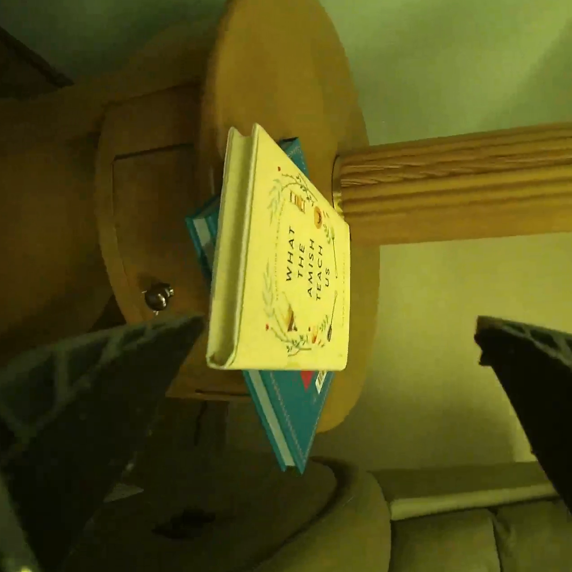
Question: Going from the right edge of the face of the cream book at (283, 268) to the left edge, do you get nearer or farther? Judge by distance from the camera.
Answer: nearer

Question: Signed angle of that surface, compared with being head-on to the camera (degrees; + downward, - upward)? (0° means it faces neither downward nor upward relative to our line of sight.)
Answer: -5

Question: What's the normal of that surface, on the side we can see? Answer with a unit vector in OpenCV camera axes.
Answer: x=0.92, y=-0.02, z=-0.40

